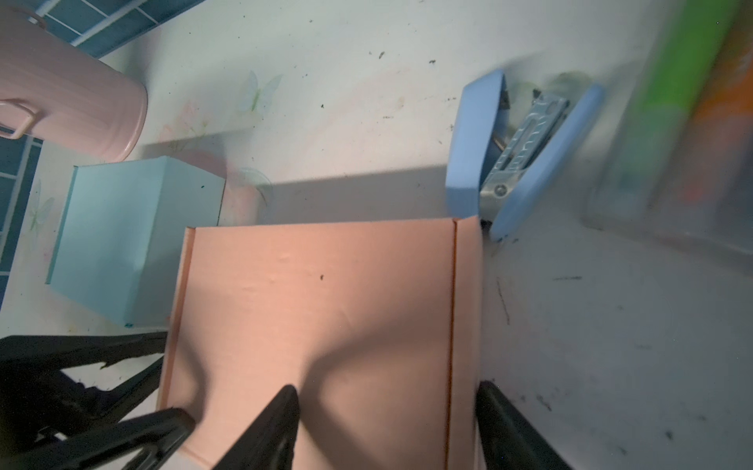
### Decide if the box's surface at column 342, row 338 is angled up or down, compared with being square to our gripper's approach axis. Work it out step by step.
Normal (right, down, forward): [-0.44, -0.19, -0.88]
Fingers: [0.01, -0.42, 0.91]
Result: up

